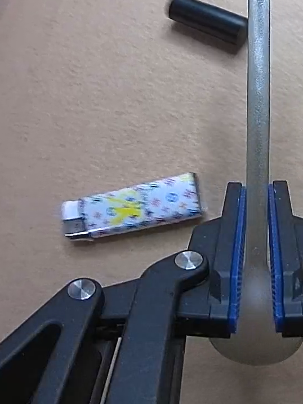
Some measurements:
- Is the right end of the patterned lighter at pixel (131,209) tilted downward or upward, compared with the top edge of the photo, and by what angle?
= Upward by 13 deg.
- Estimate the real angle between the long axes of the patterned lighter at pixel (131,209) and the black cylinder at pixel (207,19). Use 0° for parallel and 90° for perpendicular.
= 45 deg.
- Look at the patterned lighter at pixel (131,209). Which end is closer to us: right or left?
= The right end.
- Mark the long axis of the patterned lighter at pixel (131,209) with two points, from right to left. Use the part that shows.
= (201,192) and (61,224)
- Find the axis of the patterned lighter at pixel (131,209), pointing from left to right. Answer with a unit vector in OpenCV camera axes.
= [0.89, -0.23, -0.39]
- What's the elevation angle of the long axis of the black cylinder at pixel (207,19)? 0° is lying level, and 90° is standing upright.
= 1 deg.
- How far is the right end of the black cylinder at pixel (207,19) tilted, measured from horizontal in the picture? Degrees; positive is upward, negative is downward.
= -22
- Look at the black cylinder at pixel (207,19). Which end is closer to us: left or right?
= The right end.
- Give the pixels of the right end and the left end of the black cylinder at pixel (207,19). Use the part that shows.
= (247,36) and (168,3)
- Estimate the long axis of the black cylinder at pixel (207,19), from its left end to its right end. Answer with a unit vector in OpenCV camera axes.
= [0.76, 0.53, -0.38]
